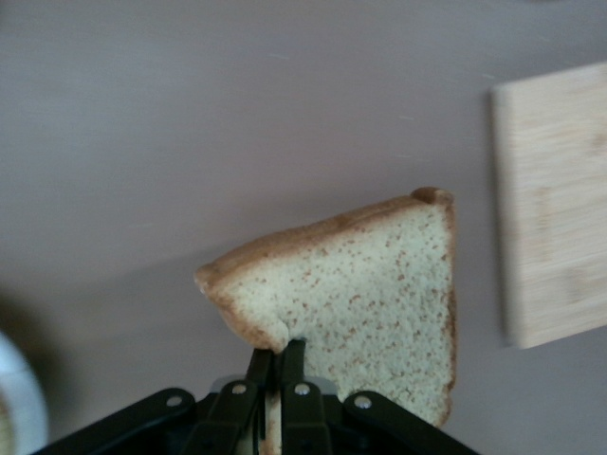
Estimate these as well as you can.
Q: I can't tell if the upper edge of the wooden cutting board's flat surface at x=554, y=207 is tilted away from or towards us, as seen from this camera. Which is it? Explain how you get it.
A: Normal (right, down, forward): (0.15, 0.22, -0.96)
Result: Towards.
